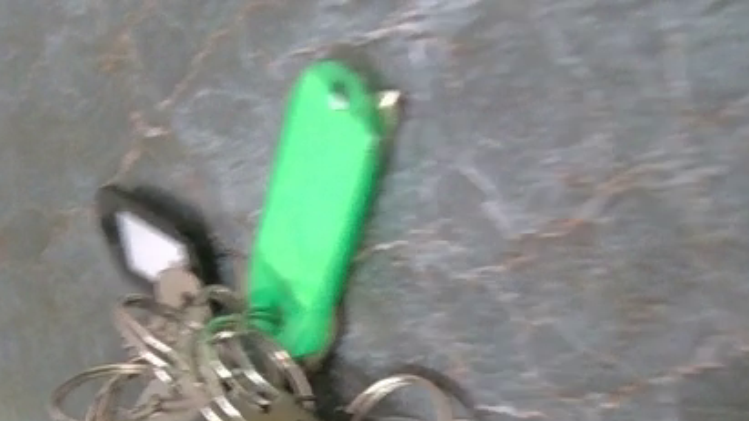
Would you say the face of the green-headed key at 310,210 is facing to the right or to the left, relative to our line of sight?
left
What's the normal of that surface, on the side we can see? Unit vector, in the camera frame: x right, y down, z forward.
x=-0.77, y=0.01, z=-0.63
